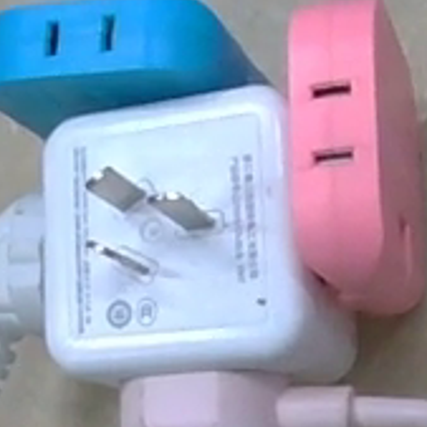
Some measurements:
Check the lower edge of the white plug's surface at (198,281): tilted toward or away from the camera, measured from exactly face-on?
Toward.
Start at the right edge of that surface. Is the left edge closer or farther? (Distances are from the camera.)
Farther.
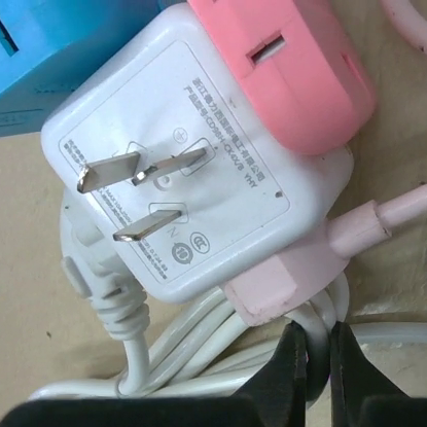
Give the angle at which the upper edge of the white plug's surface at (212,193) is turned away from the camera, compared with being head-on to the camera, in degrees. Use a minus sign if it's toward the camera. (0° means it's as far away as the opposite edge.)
-13
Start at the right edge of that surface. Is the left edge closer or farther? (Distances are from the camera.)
Farther.
